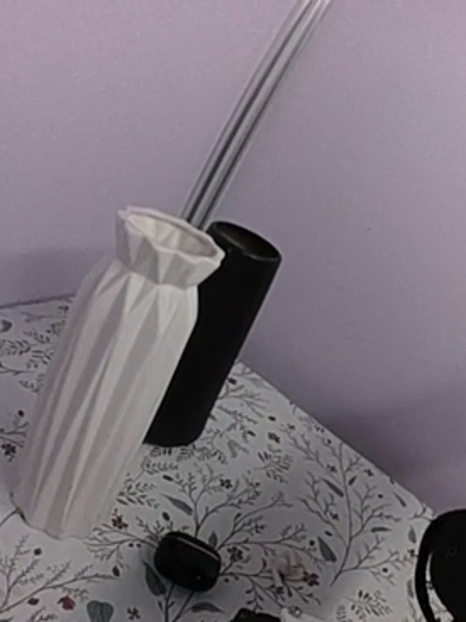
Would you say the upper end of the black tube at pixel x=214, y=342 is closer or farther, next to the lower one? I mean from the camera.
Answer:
closer
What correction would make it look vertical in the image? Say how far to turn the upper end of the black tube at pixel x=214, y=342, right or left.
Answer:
turn it 22° left
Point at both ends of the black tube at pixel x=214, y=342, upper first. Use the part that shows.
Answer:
x=260, y=234 and x=171, y=451
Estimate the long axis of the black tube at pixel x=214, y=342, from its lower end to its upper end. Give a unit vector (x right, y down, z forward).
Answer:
x=0.36, y=-0.86, z=-0.36
